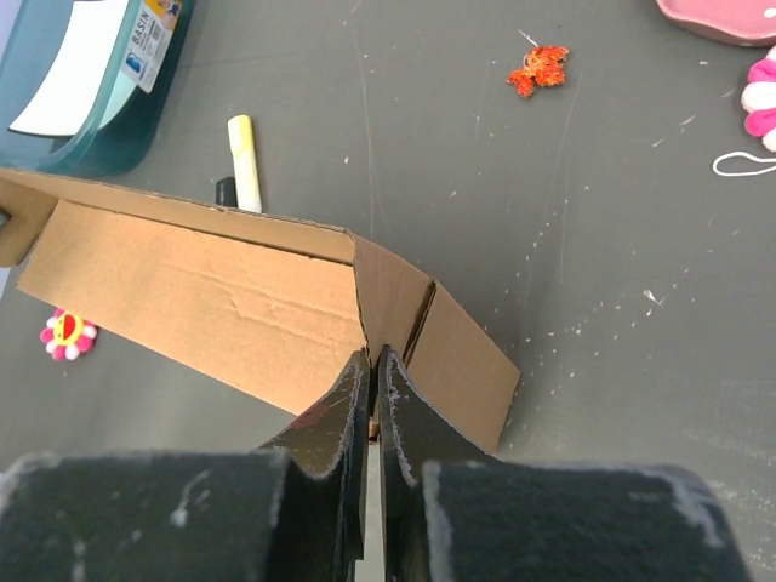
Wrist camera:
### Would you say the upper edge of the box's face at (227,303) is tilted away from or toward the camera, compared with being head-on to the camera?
Away

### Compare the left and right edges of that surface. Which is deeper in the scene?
Left

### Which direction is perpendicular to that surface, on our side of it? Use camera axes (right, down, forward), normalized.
(-0.40, -0.31, -0.86)

